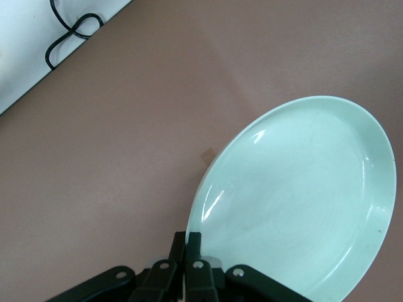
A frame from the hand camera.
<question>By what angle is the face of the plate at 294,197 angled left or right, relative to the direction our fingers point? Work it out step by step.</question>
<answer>Normal (right, down, forward): [0.29, 0.23, -0.93]
Fingers: [0.01, -0.08, 1.00]
Result: Right by 18 deg</answer>
